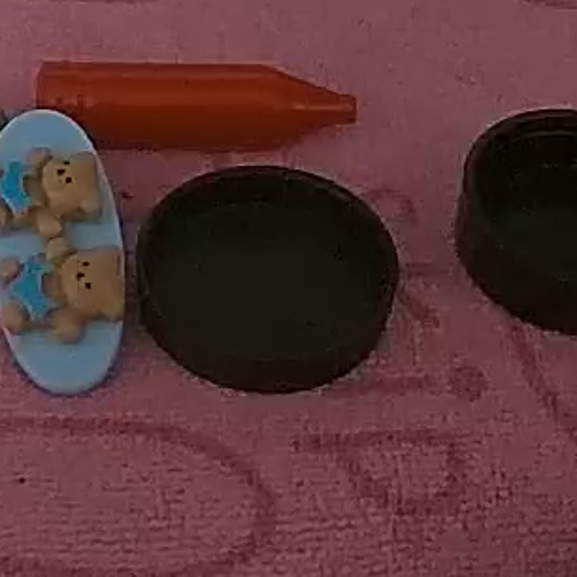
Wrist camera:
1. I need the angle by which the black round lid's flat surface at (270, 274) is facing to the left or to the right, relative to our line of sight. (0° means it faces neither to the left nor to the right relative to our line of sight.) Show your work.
Normal (right, down, forward): x=0.09, y=-0.58, z=-0.81
Result: to the right by 6 degrees
